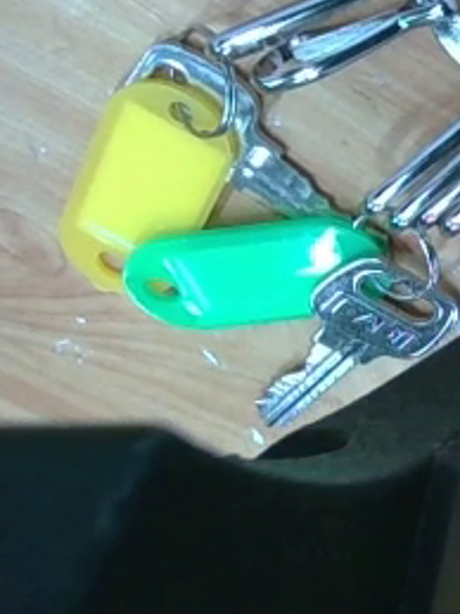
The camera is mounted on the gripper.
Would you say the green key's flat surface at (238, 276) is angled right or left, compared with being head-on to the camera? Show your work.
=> Normal (right, down, forward): x=-0.37, y=0.62, z=-0.69
Result: left
